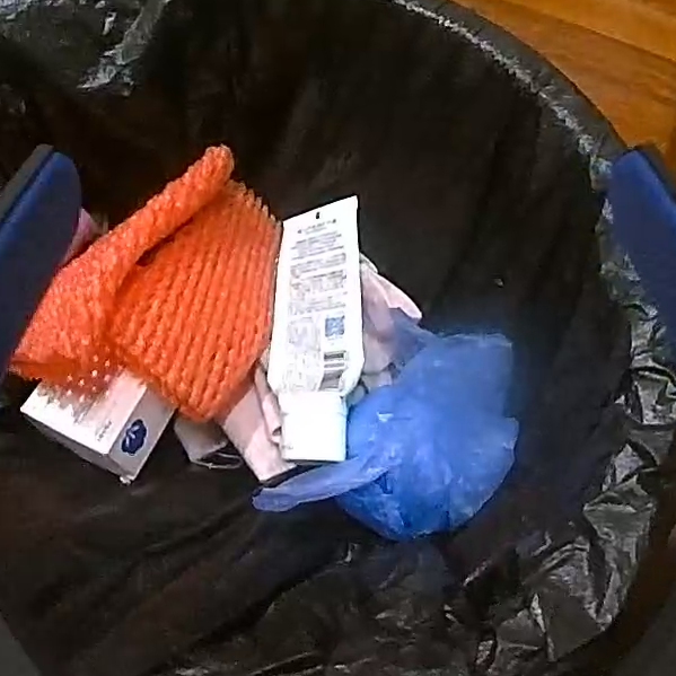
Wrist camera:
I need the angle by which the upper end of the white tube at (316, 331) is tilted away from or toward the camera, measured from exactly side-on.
away from the camera by 24 degrees
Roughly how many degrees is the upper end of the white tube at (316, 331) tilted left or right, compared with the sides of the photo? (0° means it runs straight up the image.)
0 degrees
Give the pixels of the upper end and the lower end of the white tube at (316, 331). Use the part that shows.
(317, 195) and (316, 465)
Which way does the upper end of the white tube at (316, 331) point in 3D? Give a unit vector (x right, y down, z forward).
(-0.01, -0.92, 0.38)
